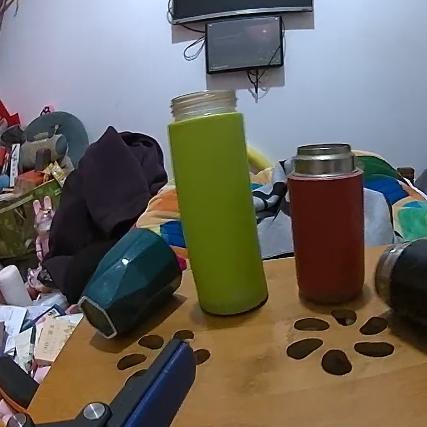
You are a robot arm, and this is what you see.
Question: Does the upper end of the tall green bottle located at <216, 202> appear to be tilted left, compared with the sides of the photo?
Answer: yes

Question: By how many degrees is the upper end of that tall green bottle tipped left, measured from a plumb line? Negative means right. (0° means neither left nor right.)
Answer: -1

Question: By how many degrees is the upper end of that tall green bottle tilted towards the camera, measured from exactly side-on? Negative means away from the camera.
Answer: 14

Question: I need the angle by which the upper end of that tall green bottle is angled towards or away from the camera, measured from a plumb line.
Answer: 1° away

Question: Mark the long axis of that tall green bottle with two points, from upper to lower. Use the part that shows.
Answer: <205, 91> and <237, 313>

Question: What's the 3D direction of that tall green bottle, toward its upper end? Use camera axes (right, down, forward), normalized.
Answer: [-0.16, -0.96, -0.24]

